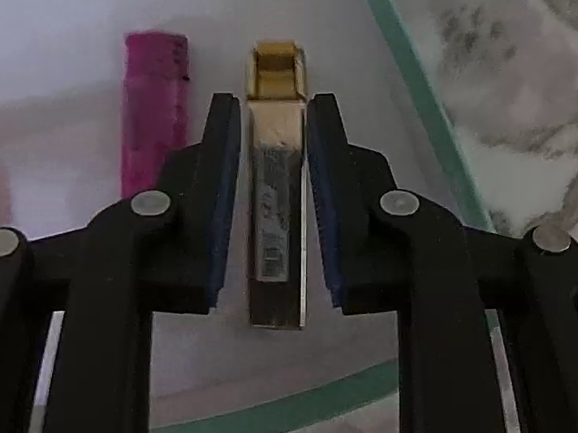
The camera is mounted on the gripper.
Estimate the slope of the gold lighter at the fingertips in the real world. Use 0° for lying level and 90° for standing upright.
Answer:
2 degrees
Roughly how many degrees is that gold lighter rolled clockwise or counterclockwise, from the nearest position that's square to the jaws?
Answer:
0 degrees
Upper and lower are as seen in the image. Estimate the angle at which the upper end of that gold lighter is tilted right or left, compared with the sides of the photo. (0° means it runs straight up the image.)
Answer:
0 degrees
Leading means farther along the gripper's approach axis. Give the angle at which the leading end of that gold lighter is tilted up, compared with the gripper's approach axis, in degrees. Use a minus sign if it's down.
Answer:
49
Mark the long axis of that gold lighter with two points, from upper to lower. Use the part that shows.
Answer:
[276, 41] and [278, 329]
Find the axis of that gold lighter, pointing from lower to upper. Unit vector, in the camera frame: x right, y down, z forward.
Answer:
(-0.01, -1.00, -0.02)
